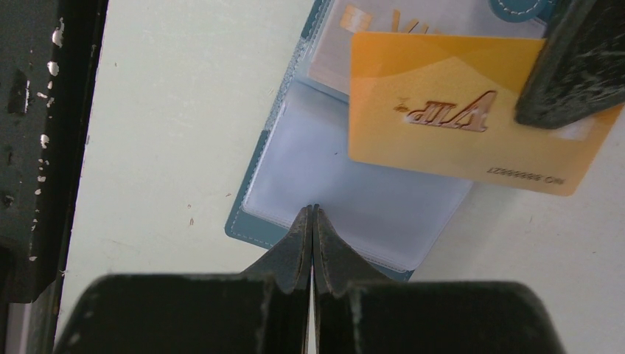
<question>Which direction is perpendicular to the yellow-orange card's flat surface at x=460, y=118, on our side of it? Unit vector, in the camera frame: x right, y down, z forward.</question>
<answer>(-0.27, 0.54, -0.80)</answer>
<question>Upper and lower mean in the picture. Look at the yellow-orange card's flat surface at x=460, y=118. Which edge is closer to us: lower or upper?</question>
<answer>Upper</answer>
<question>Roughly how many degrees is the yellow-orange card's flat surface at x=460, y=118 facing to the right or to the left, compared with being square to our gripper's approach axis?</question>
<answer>16 degrees left</answer>
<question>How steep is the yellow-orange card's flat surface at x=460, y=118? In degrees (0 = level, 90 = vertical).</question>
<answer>22 degrees</answer>
